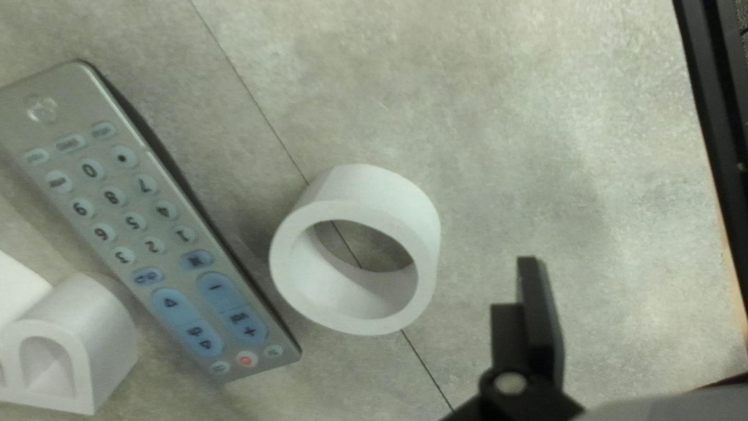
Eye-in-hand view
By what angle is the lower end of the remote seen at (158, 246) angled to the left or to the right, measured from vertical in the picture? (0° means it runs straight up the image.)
to the right by 39°

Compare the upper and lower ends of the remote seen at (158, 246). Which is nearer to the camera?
the upper end

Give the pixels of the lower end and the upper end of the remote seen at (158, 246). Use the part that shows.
(267, 382) and (25, 78)

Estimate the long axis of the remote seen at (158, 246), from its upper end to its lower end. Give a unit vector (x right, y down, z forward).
(0.42, 0.83, 0.38)

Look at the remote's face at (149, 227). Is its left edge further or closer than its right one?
further

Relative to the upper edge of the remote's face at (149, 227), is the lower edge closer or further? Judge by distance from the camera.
further

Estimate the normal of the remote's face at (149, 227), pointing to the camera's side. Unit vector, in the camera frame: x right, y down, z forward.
(-0.10, 0.46, -0.88)

